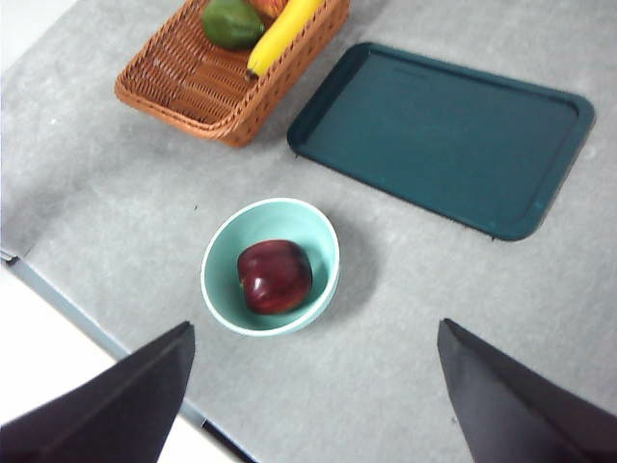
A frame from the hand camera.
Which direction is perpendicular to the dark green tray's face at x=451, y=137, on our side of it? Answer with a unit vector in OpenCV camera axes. (-0.28, -0.44, -0.85)
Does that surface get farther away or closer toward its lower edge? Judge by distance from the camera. Closer.
